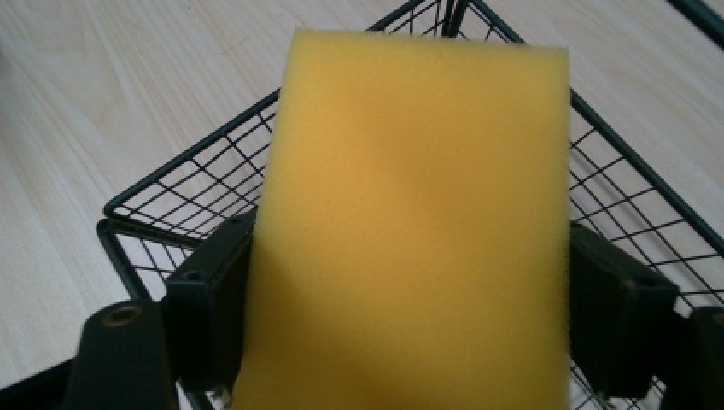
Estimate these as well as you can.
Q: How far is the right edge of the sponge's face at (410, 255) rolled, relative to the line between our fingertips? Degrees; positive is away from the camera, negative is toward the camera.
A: -3
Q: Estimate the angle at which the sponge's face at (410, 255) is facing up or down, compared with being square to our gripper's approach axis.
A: up by 26°
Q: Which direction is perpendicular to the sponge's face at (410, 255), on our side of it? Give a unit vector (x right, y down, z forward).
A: x=-0.05, y=-0.15, z=-0.99
